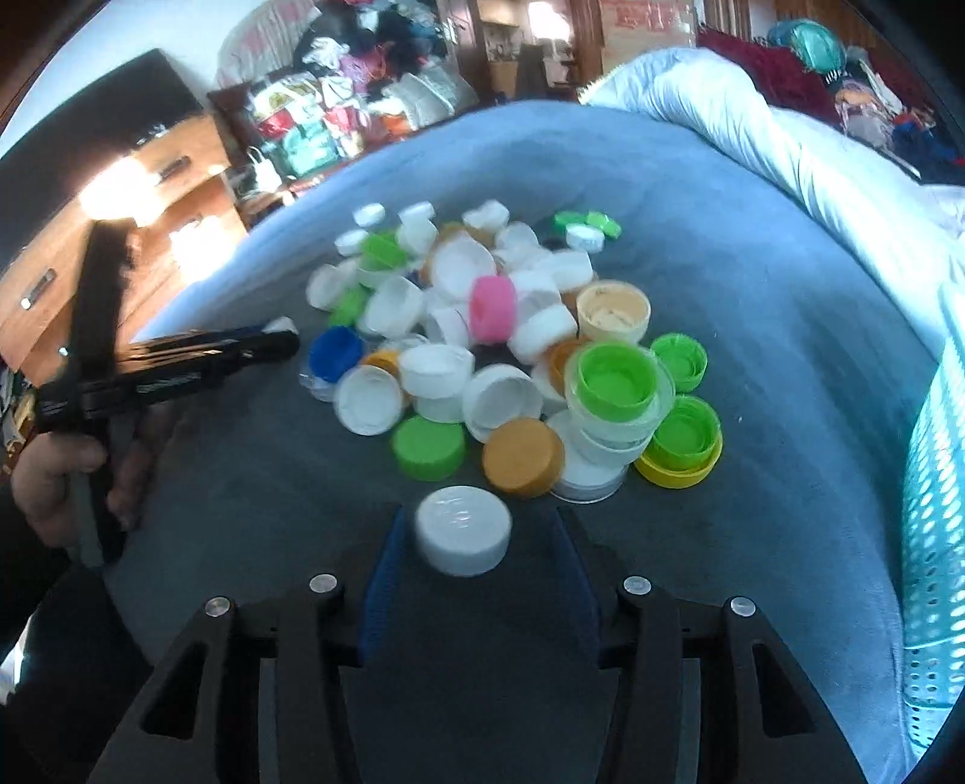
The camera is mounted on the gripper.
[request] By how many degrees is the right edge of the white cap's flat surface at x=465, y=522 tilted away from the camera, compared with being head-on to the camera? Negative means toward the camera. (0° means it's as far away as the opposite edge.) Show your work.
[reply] Normal (right, down, forward): (-0.02, -0.78, -0.62)
Result: -4
